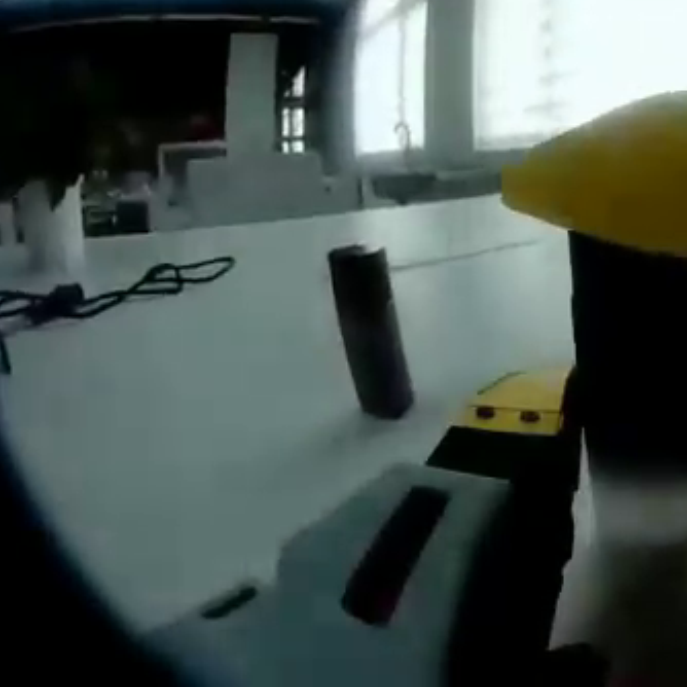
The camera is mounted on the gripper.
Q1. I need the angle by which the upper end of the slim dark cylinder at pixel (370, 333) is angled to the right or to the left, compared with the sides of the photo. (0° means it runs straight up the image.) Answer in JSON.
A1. {"direction": "left", "degrees": 11}

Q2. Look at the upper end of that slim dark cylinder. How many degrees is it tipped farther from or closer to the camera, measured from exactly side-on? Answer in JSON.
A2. {"direction": "closer", "degrees": 33}

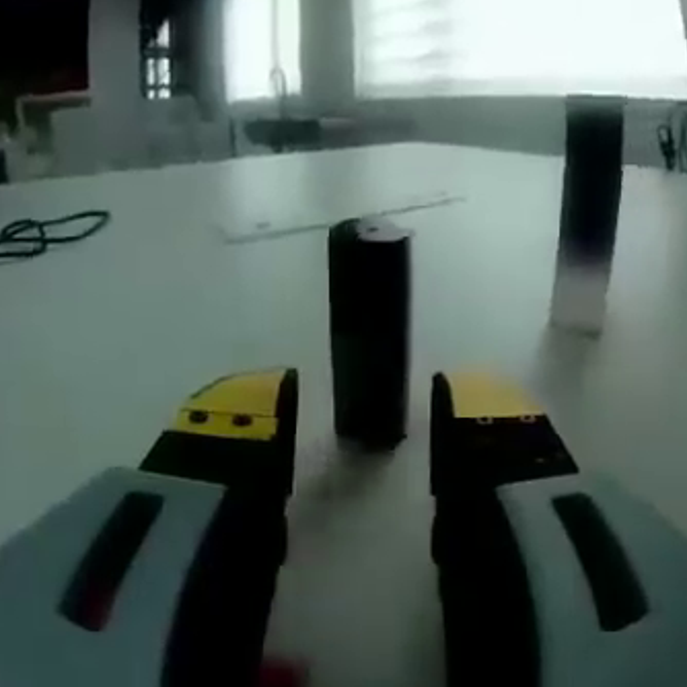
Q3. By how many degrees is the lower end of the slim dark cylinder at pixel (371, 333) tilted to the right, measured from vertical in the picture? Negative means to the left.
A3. 0

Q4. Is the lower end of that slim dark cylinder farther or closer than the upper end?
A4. Farther.

